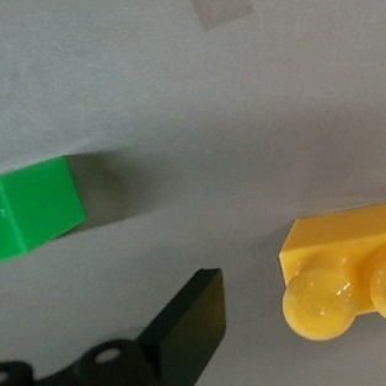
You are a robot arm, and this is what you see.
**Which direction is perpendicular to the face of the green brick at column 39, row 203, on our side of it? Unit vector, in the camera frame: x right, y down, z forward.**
(0.88, -0.24, -0.42)

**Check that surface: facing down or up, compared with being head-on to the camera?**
Up.

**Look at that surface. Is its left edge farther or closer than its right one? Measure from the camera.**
Closer.

